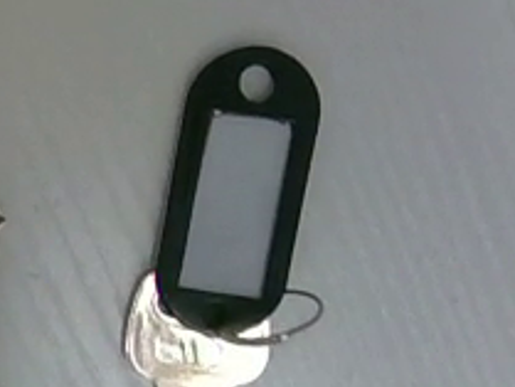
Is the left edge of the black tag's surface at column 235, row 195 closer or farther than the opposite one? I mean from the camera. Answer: Closer
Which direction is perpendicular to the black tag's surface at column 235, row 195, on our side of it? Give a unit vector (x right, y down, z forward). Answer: x=0.27, y=0.03, z=-0.96
